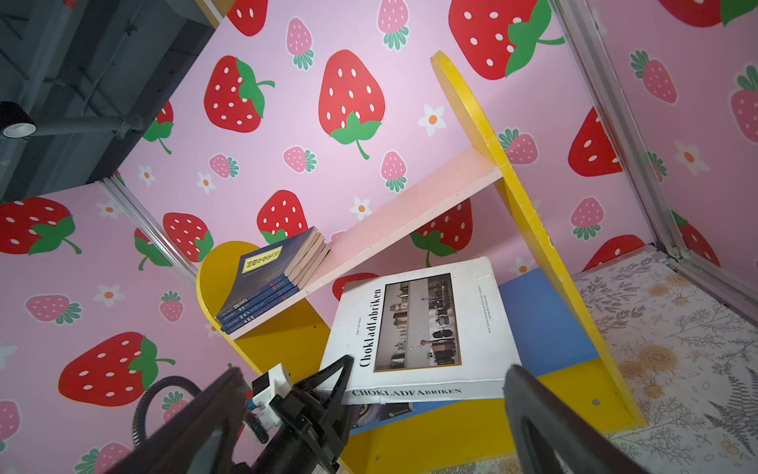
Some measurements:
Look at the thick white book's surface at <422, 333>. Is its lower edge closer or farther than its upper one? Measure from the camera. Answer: Closer
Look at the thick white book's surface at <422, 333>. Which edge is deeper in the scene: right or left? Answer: Left
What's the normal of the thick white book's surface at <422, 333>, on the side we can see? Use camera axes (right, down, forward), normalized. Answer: (-0.40, -0.78, -0.48)
